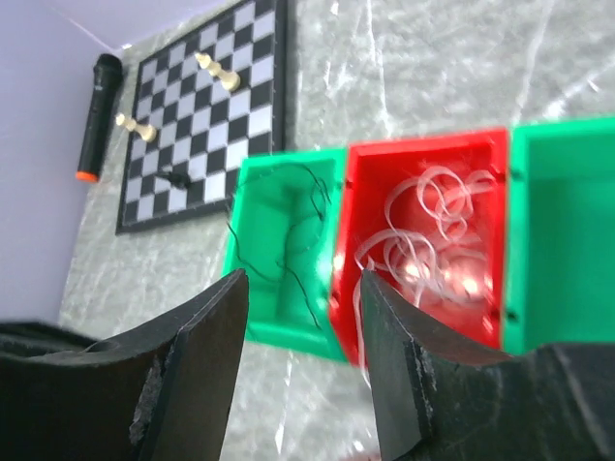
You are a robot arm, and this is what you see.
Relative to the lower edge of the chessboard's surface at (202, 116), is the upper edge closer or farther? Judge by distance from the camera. farther
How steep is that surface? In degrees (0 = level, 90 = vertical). 0°
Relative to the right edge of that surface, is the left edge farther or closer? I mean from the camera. farther
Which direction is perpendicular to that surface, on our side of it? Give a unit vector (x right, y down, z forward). x=-0.55, y=-0.22, z=-0.81
